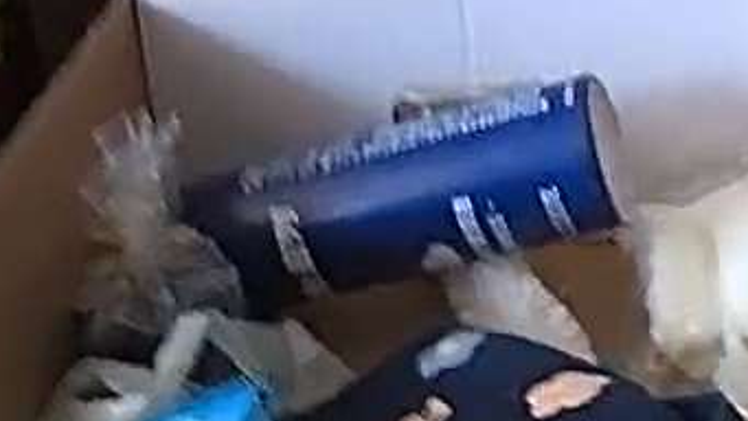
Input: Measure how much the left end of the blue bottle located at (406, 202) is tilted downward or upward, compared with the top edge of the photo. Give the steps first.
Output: Ends: left (194, 264); right (619, 144)
Result: 16° down
